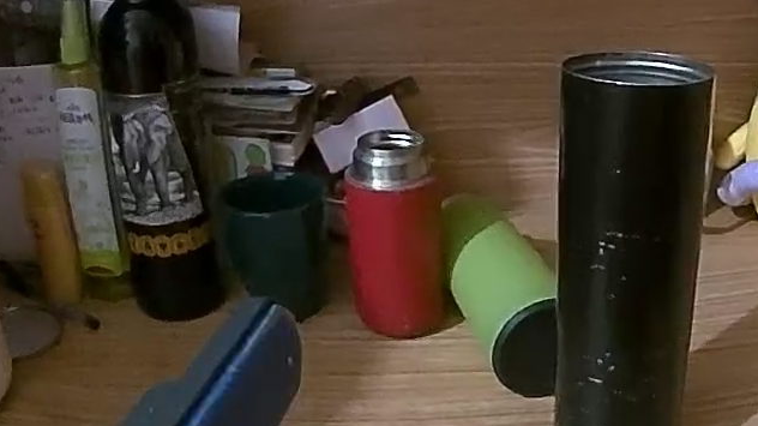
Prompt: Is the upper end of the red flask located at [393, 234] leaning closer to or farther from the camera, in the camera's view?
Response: Closer

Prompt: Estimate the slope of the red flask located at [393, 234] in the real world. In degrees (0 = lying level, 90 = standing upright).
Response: 87°

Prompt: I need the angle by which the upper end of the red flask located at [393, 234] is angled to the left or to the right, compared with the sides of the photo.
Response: 6° left

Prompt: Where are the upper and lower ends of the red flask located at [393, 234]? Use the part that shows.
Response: [385, 129] and [405, 338]

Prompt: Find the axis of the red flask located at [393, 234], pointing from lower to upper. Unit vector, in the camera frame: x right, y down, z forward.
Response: [-0.08, -0.93, -0.36]

